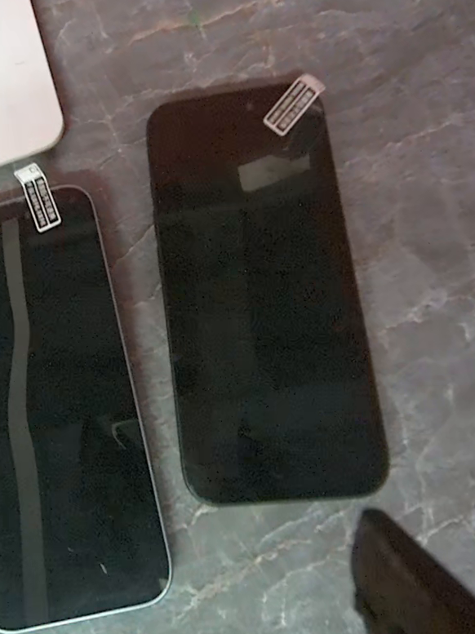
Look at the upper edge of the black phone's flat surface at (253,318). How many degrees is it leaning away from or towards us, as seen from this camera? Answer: Away by 6 degrees.
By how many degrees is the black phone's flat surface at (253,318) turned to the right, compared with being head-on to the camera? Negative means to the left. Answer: 7
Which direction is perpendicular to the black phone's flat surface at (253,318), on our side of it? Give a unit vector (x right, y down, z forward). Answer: x=0.09, y=-0.10, z=-0.99
